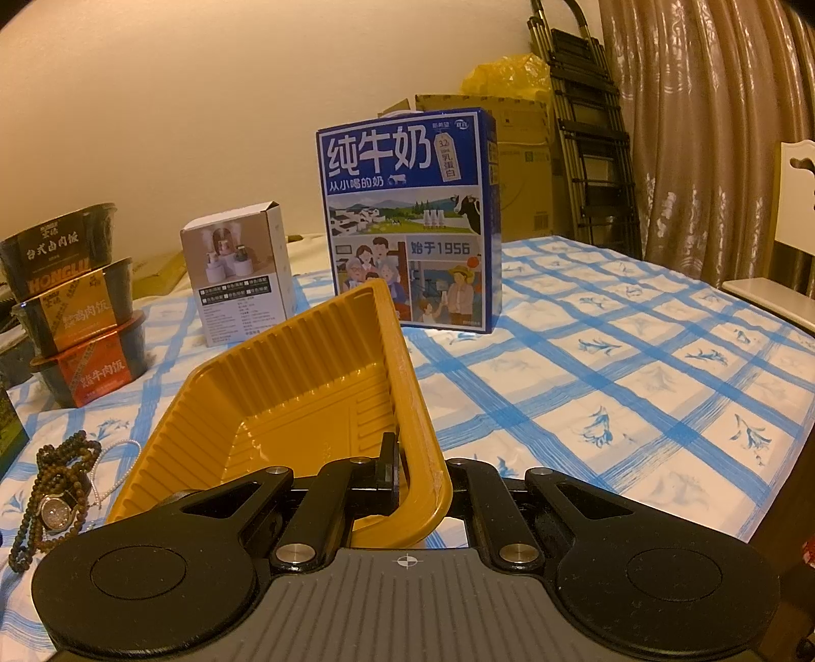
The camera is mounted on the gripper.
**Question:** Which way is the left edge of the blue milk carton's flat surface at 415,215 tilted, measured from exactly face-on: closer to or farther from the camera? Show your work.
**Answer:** Normal (right, down, forward): (-0.38, 0.38, -0.84)
Result: Farther from the camera

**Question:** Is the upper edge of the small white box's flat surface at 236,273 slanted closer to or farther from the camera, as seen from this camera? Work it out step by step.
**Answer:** Normal (right, down, forward): (0.16, 0.36, -0.92)
Result: Closer to the camera

